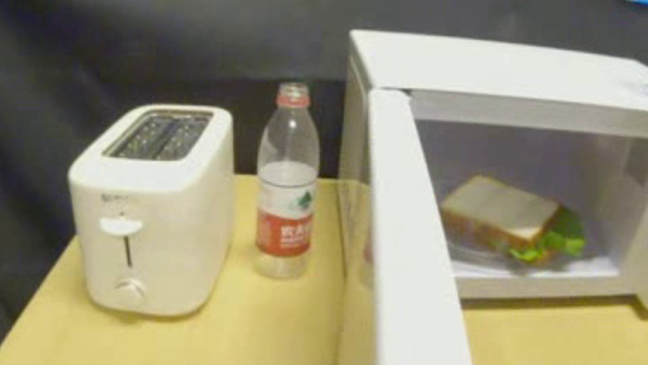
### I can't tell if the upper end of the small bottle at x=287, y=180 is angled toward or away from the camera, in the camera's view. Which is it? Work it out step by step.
Ends: upper x=293, y=82; lower x=281, y=278
Axis, lower to upper (right, down, forward): (0.07, -0.97, -0.23)
Result: toward

